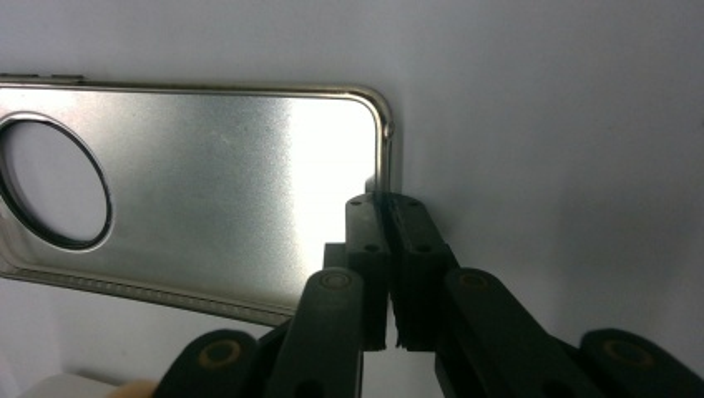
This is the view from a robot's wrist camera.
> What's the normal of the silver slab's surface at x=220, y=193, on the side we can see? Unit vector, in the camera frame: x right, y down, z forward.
x=-0.27, y=0.34, z=-0.90
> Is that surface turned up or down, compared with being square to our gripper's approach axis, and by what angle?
2 deg down
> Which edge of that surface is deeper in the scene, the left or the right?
Left
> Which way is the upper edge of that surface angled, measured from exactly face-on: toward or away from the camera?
Toward
